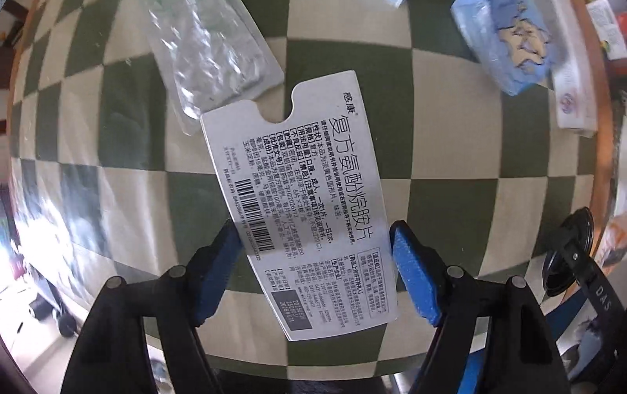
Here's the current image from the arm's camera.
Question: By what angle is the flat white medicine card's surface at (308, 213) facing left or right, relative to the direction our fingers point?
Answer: Right by 1 degree

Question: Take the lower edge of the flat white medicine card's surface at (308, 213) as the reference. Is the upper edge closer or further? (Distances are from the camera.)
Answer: Closer

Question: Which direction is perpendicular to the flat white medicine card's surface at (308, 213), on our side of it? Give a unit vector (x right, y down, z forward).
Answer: x=0.02, y=0.32, z=-0.95

